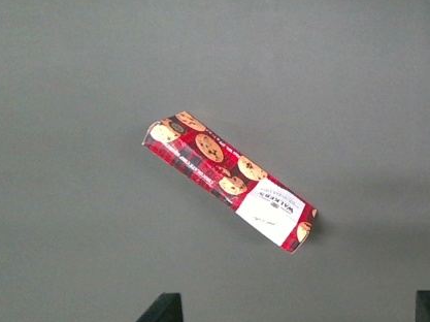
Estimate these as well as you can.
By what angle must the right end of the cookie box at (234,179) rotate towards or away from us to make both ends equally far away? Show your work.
Ends: right (306,237); left (157,118)
Axis, left to right (right, down, forward): (0.76, 0.63, -0.16)
Result: Turn it 6° away from us.
